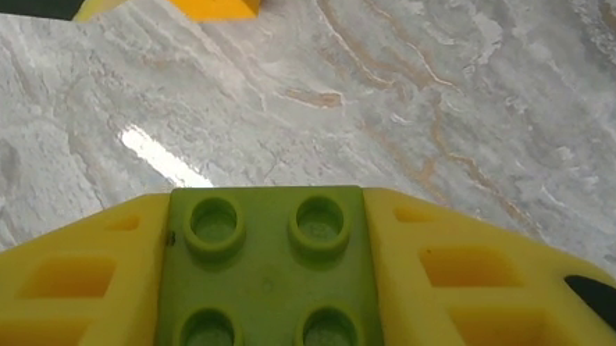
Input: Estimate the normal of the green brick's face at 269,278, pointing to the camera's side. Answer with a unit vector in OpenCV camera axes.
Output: x=0.03, y=-0.32, z=-0.95
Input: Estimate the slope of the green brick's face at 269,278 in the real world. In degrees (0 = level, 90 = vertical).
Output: 34°
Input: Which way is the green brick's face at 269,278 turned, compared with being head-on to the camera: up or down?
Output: up
